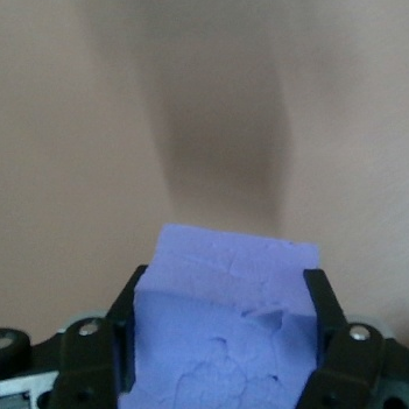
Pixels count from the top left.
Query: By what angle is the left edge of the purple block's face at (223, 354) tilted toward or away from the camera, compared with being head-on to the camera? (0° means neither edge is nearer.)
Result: 5° away
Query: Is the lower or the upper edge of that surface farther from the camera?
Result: lower
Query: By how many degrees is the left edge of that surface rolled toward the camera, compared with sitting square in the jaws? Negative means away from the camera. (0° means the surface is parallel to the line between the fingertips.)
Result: 0
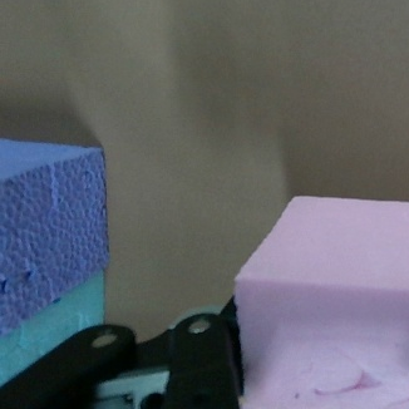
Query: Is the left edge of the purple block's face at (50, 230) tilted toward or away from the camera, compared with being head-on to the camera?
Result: toward
